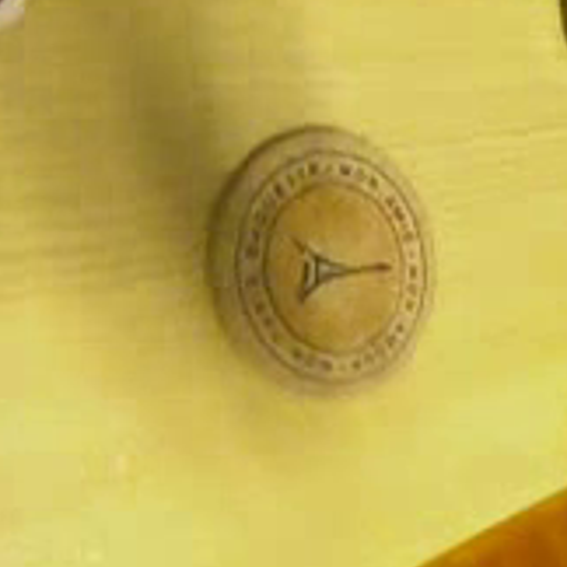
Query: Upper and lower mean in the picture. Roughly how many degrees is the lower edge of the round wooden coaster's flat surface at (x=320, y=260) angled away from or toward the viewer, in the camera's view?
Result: Away from the viewer by 2°
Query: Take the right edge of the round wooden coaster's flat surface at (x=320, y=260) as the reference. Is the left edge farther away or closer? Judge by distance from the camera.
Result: Closer
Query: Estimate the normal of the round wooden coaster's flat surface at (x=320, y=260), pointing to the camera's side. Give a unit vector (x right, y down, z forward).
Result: (0.68, 0.03, -0.74)
